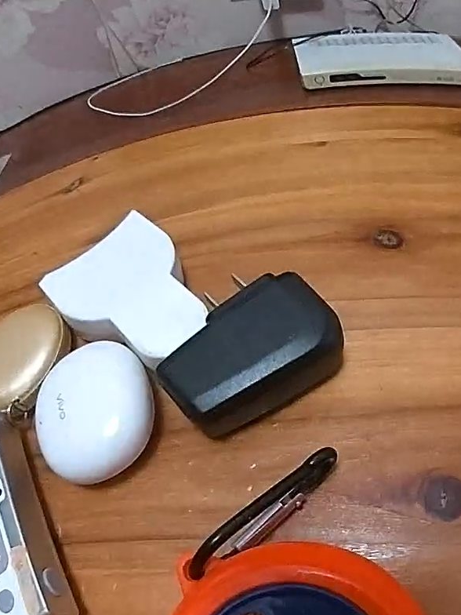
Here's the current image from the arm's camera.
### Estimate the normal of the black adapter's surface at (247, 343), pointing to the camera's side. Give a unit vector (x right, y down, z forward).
(-0.24, -0.54, -0.81)

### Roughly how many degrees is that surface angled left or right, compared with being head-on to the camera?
14° left

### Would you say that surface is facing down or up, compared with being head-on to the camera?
up

